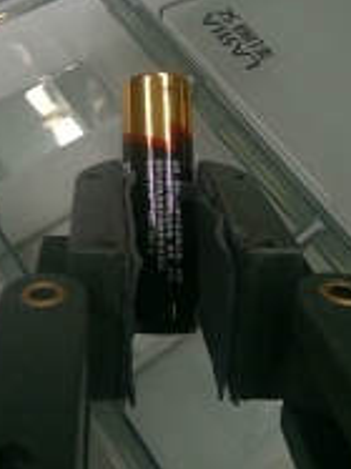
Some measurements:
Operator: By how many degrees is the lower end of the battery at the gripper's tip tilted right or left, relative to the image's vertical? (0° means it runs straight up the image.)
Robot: Right by 4°.
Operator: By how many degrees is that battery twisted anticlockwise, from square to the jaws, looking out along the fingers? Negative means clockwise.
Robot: 3
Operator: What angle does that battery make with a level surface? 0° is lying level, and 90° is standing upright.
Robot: 13°.
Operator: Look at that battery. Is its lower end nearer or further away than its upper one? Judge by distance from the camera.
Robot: Nearer.
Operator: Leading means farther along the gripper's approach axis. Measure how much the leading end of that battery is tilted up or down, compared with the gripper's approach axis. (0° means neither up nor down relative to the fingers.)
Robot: Up by 58°.
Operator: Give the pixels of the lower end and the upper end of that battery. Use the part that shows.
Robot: column 170, row 332 and column 153, row 73
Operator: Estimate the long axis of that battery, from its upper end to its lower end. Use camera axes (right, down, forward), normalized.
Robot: x=0.06, y=0.99, z=-0.12
